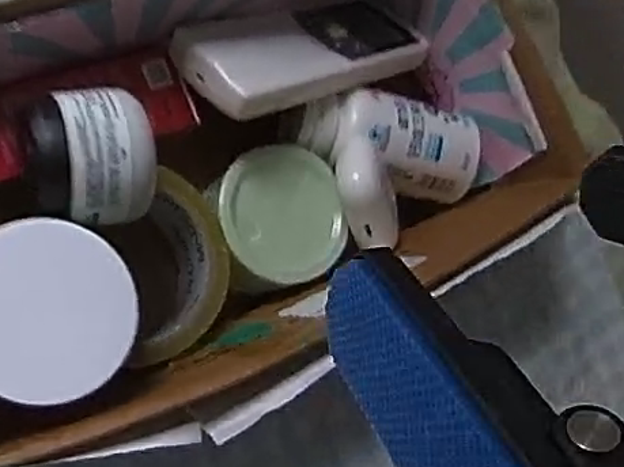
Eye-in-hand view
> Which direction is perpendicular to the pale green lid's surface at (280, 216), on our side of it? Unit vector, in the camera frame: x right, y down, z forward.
(0.42, -0.22, -0.88)
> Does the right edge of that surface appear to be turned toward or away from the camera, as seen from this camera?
Away
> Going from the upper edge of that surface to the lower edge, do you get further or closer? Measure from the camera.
Closer
